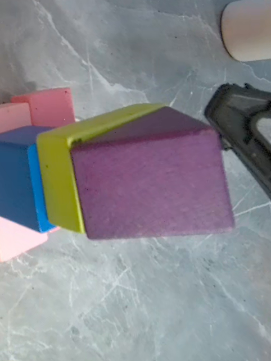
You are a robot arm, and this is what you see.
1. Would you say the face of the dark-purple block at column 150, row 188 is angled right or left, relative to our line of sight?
right
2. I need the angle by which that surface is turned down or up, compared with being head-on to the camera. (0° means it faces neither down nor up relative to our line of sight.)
17 deg down
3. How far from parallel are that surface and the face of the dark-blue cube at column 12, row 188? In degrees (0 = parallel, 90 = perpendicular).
44 deg
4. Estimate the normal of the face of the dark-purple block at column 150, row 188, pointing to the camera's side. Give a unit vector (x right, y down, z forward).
(0.18, 0.28, -0.94)
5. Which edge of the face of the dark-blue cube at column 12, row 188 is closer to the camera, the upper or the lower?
the upper edge
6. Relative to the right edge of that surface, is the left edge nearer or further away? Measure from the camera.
further away
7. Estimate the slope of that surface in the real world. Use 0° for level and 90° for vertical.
90 deg
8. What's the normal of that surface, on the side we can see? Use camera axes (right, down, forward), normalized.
(-0.55, 0.31, -0.77)
